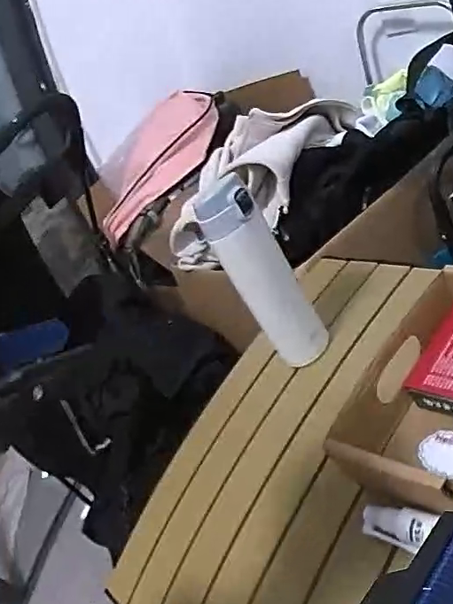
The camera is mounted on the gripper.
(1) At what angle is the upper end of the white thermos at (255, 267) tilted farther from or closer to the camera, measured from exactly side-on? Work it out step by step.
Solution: Ends: upper (204, 170); lower (314, 361)
Axis, lower to upper (right, down, forward): x=-0.54, y=-0.72, z=-0.44
Result: 26 degrees closer
